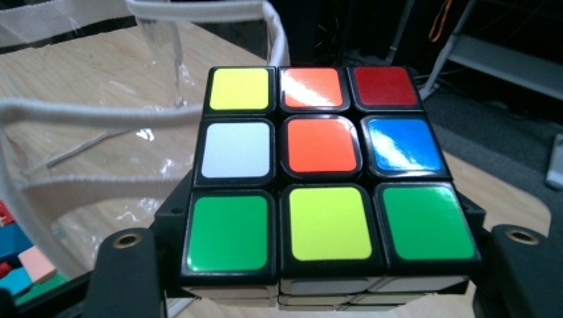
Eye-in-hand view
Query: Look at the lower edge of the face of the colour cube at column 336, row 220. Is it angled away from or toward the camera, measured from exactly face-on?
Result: toward
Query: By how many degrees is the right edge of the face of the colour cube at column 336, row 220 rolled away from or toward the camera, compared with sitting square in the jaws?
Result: 1° toward
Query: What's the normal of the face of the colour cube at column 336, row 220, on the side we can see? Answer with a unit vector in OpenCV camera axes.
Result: (-0.01, -0.51, -0.86)
